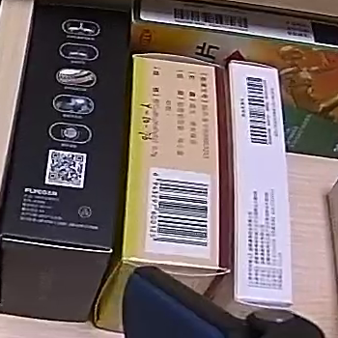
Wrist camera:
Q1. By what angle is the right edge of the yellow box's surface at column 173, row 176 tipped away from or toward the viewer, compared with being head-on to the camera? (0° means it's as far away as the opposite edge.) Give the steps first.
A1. Normal (right, down, forward): [0.23, -0.51, -0.83]
Result: 16 degrees away from the viewer

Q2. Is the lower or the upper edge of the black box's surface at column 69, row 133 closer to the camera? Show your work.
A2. Normal (right, down, forward): [0.22, -0.51, -0.83]
Result: the lower edge

